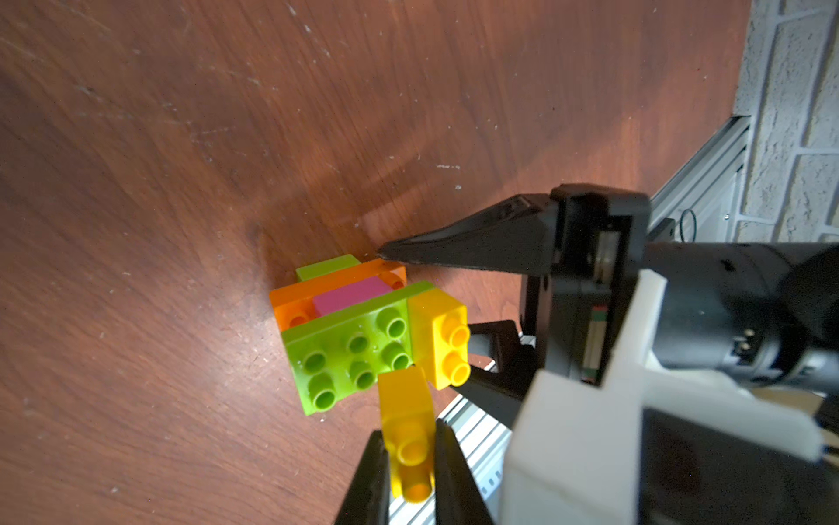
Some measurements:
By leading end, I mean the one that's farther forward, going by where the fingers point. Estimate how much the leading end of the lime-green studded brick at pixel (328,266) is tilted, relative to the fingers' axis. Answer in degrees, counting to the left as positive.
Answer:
-61
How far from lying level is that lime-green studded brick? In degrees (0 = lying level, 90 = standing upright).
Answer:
1°.
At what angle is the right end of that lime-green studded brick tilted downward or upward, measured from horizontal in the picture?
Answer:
Upward by 16°.
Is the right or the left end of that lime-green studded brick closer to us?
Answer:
The left end.
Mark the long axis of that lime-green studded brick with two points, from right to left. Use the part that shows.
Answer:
(358,257) and (296,275)
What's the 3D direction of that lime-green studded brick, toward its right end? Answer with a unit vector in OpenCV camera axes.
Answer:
(0.87, -0.27, 0.42)
